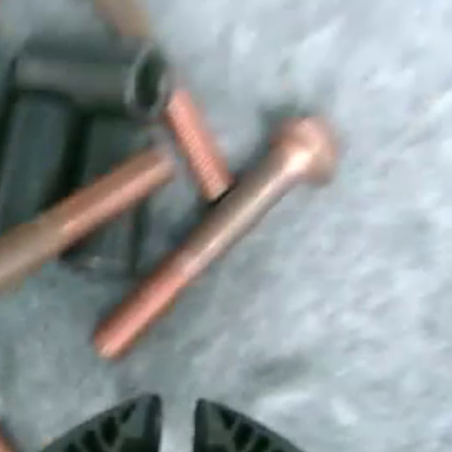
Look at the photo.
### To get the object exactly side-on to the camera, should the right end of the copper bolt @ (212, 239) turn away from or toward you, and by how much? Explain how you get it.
Ends: right (327, 125); left (98, 351)
Axis, left to right (right, down, forward): (0.70, -0.70, 0.14)
Result: Turn it 7° toward me

